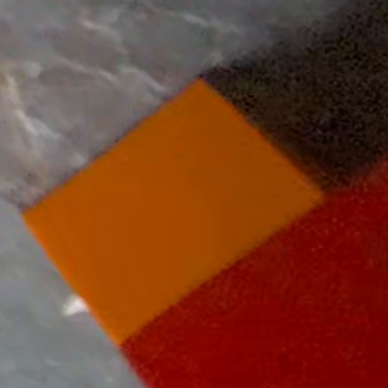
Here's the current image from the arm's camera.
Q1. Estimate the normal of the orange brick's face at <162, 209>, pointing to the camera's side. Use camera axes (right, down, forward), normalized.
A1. [-0.41, -0.31, -0.86]

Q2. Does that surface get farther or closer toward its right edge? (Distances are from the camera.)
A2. closer

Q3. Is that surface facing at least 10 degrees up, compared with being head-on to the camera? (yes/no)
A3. yes

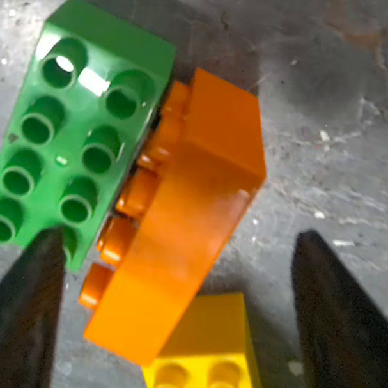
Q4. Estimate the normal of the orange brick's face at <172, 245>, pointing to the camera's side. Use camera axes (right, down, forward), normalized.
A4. [-0.12, 0.64, -0.76]

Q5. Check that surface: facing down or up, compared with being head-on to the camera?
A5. down

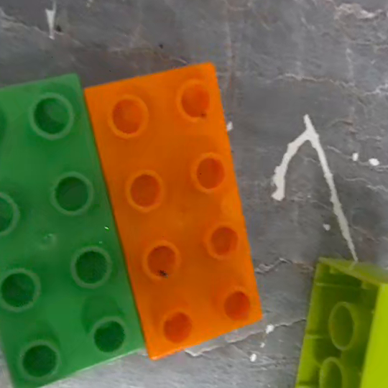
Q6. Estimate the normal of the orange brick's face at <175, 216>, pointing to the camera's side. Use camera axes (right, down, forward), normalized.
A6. [0.28, 0.07, -0.96]

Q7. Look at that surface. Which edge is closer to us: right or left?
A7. the left edge

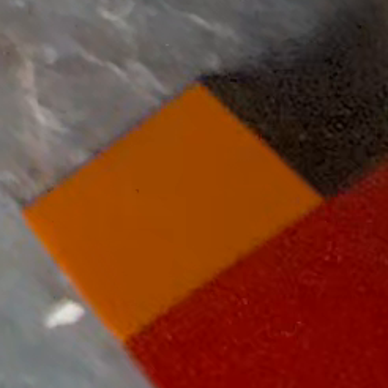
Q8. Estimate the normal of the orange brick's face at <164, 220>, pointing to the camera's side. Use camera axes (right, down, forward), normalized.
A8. [-0.32, -0.38, -0.87]

